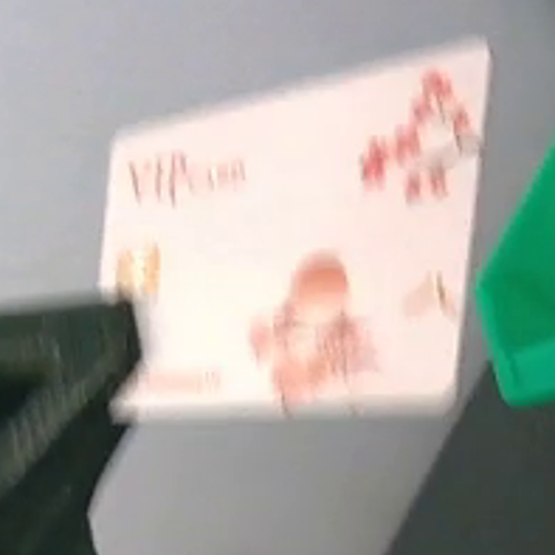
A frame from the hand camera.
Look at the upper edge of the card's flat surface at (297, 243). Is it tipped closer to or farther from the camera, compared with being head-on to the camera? Farther from the camera
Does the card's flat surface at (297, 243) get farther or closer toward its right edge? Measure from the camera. Closer
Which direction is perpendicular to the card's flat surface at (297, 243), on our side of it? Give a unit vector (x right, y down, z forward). [-0.64, -0.28, -0.72]
